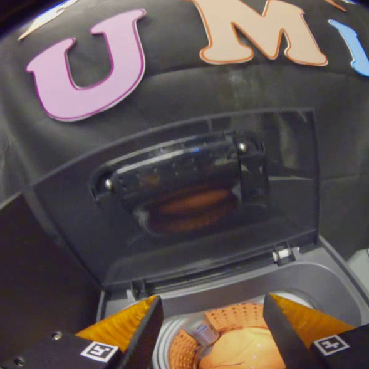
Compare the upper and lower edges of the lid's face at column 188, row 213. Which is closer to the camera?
The upper edge.
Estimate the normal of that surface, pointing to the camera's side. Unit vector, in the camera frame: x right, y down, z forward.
x=0.06, y=0.36, z=-0.93
